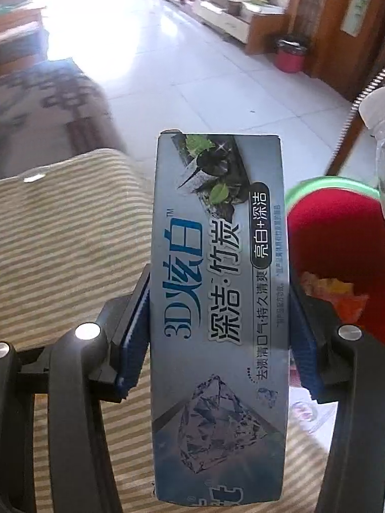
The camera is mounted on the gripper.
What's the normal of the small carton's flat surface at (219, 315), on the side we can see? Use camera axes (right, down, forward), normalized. [-0.01, -0.15, -0.99]
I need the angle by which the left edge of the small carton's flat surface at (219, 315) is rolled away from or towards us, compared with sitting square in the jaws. towards by 3°
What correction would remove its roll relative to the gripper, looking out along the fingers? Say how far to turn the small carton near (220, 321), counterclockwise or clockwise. 0°
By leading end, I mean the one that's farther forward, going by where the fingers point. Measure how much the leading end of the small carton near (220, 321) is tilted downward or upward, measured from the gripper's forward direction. up by 55°
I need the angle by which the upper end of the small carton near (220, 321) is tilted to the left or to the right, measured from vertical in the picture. 0°
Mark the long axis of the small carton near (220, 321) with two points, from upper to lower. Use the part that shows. (221, 130) and (218, 506)
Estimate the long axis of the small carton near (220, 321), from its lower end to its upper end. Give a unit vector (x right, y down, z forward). [0.03, -0.99, 0.15]
